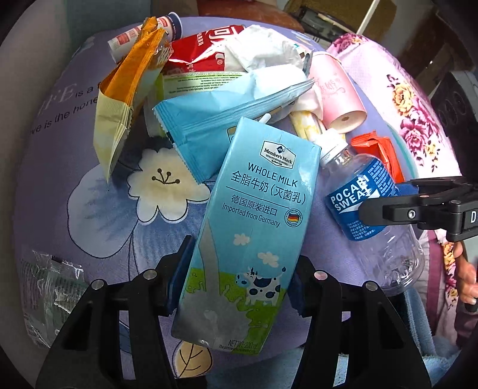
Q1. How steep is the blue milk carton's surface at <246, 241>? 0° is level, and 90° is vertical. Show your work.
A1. Normal (right, down, forward): (0.12, -0.15, -0.98)
Up: (0.21, -0.34, -0.92)
Result: 13°

